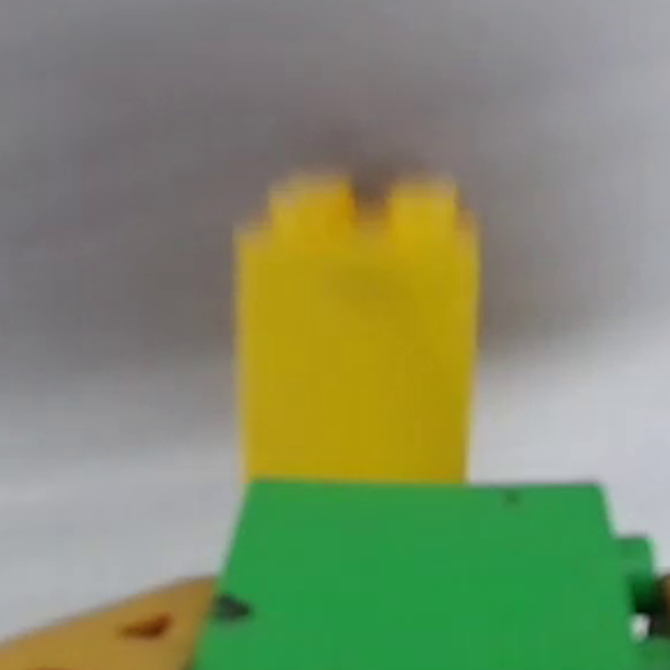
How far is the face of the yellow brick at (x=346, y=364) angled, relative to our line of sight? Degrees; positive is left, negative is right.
6
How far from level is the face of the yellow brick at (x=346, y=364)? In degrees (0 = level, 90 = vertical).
1°
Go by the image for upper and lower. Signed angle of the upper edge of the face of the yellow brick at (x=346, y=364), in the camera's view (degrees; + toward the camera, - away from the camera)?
16
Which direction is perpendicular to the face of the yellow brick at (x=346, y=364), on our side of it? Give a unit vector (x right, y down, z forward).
[-0.11, 0.24, -0.96]
